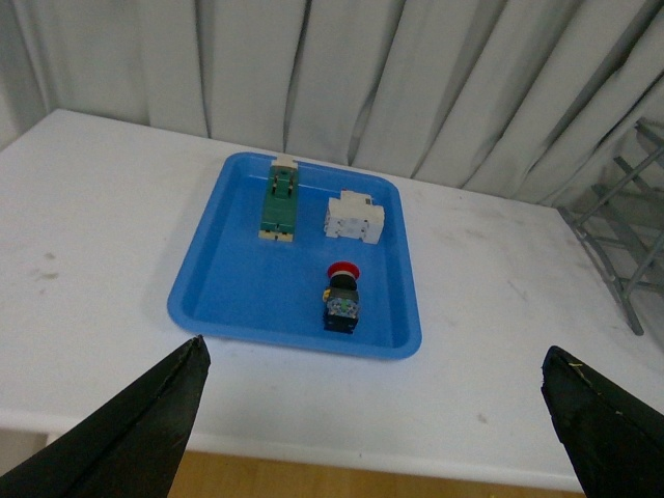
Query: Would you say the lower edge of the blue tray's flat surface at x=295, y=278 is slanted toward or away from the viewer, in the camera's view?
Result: Toward.
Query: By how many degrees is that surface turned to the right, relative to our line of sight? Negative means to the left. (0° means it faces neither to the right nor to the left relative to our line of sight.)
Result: 11
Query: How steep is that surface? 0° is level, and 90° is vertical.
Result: 0°.
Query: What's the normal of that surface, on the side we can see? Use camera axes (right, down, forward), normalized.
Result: [0.21, -0.71, -0.67]
